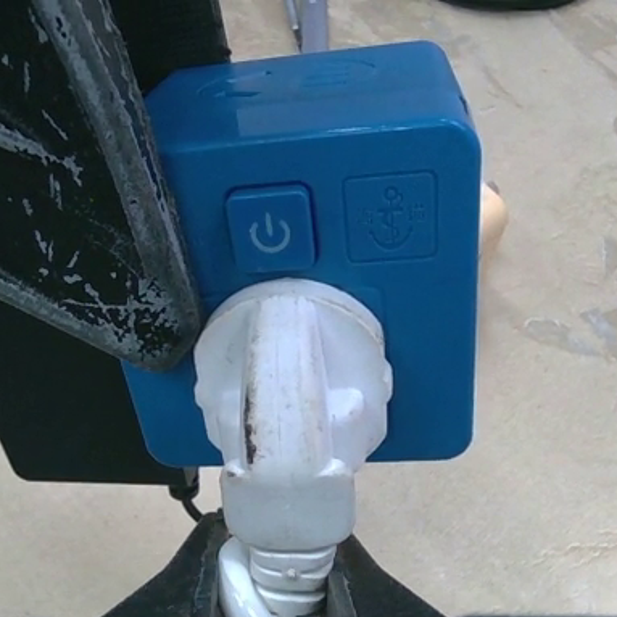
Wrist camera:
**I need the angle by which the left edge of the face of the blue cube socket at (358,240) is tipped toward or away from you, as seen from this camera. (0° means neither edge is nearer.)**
4° toward

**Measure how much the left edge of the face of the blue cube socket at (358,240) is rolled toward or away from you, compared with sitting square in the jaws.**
2° away

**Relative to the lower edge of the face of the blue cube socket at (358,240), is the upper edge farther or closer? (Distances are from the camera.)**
closer

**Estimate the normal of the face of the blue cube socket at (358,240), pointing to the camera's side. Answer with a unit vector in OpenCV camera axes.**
x=0.00, y=0.39, z=-0.92

